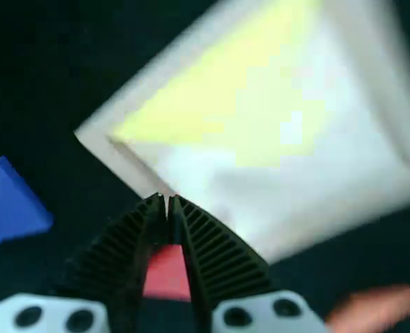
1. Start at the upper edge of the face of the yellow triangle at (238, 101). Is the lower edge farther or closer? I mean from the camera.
Farther
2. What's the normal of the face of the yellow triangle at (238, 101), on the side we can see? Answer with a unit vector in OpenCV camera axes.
[0.03, 0.54, -0.84]
